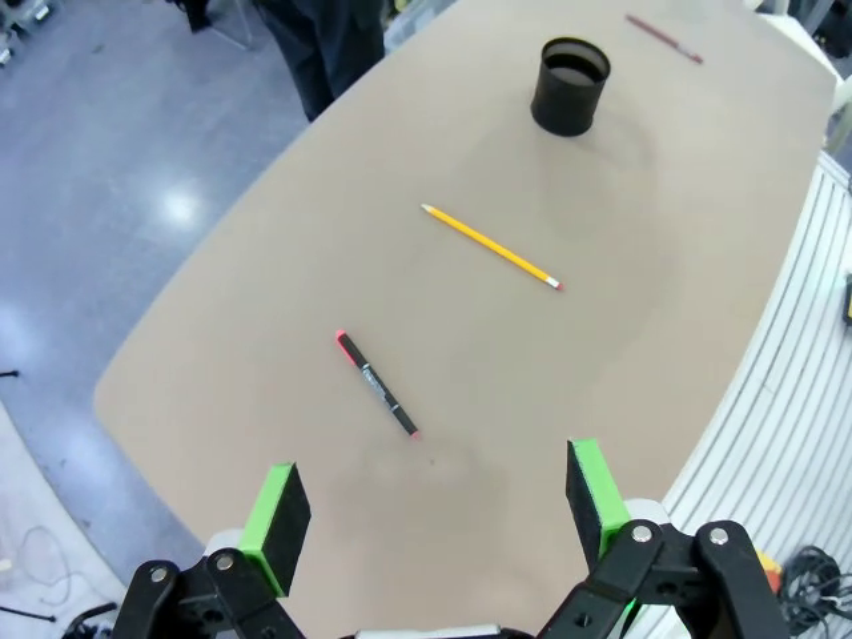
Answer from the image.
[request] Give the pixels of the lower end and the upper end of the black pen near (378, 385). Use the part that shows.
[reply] (419, 439) and (337, 331)
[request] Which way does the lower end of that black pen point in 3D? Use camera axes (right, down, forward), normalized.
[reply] (0.61, 0.75, -0.24)
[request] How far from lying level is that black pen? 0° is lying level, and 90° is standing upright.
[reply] 0°.
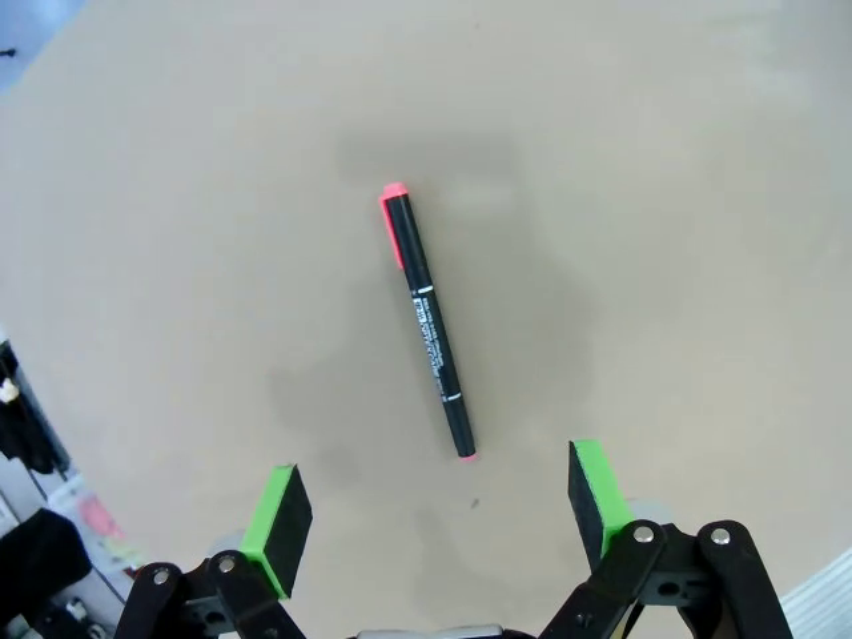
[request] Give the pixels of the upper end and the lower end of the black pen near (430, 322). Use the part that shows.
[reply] (390, 184) and (470, 460)
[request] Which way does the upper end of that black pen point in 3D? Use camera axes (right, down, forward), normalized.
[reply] (-0.28, -0.95, -0.17)
